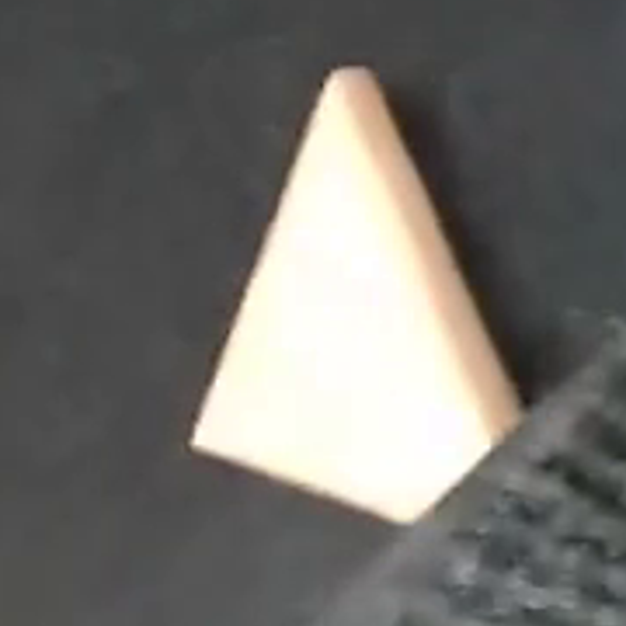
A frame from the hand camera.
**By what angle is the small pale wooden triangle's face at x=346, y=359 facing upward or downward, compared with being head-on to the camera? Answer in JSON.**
{"direction": "down", "degrees": 11}

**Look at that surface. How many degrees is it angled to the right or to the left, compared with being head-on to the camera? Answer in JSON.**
{"direction": "left", "degrees": 26}

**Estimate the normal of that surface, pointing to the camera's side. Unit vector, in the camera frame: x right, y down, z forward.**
(-0.44, 0.15, -0.88)

